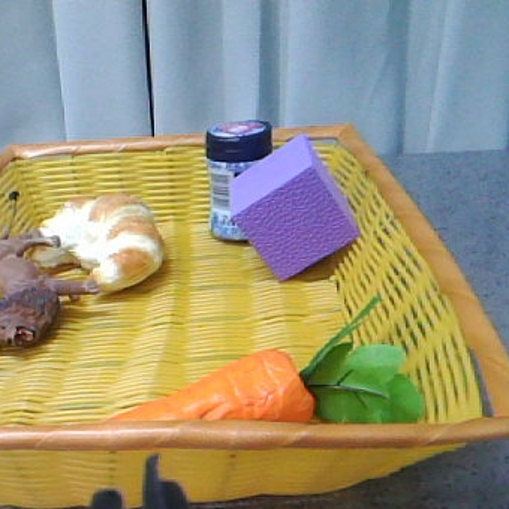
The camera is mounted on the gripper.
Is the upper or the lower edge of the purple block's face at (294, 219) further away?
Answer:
lower
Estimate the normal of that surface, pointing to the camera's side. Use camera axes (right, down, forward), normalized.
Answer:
(0.06, 0.45, -0.89)
